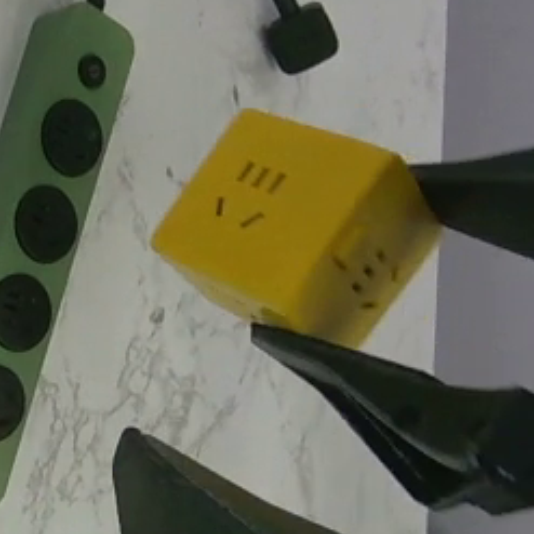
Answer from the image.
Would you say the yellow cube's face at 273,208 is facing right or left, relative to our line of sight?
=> left
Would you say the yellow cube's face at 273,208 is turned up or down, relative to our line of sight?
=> up
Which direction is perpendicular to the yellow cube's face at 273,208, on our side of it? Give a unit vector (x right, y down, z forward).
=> x=-0.30, y=-0.38, z=-0.87
